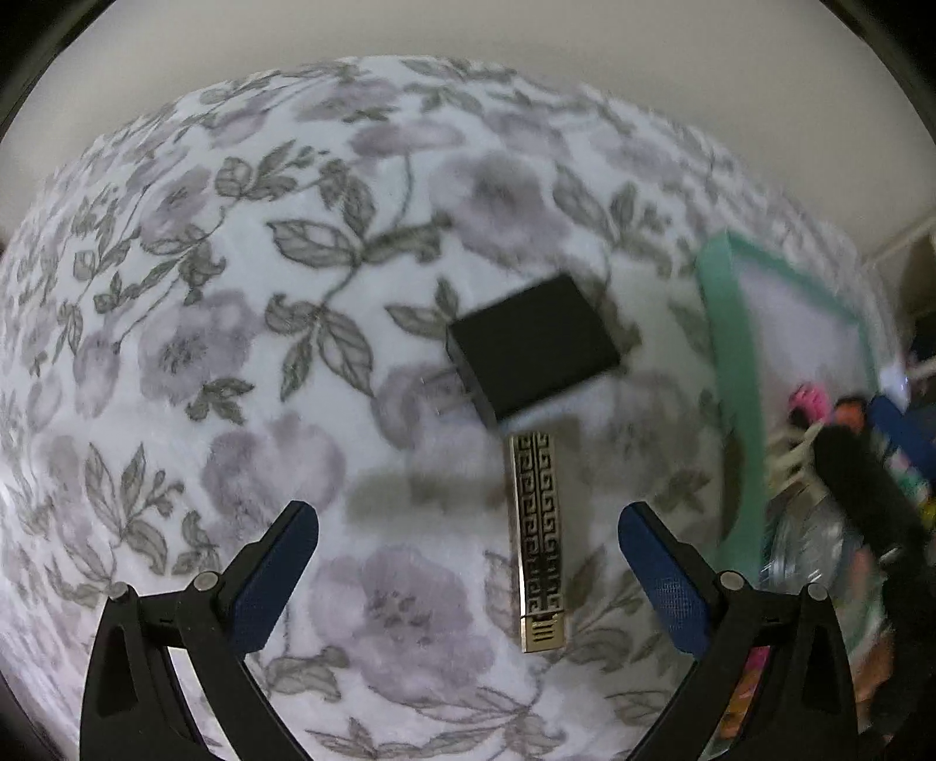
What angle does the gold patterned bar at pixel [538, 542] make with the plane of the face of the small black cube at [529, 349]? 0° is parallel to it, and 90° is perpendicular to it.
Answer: 2 degrees
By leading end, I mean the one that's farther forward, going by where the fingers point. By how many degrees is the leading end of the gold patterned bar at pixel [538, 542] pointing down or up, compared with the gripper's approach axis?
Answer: up by 62 degrees
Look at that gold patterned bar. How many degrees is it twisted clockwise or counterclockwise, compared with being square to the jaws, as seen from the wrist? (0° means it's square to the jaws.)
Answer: counterclockwise by 5 degrees
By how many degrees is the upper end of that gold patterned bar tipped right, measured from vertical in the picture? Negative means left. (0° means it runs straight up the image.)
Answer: -4
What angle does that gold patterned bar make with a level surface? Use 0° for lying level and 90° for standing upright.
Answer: 1 degree
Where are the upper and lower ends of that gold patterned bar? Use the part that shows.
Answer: [529, 432] and [543, 651]
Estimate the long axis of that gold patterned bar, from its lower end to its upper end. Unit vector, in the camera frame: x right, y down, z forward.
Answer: [-0.07, -0.96, 0.28]
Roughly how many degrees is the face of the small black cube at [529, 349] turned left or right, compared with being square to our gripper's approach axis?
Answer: 0 degrees
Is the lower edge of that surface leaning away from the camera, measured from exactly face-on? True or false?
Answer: false
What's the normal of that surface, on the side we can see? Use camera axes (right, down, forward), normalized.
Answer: [0.02, -0.25, -0.97]
